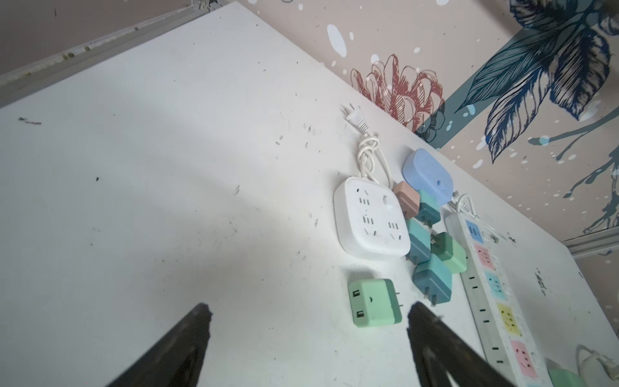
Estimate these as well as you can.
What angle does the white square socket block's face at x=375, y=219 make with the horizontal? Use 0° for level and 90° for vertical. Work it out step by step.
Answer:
Normal (right, down, forward): (0.47, -0.49, -0.74)
Up: (0.46, -0.49, -0.74)
Result: 0°
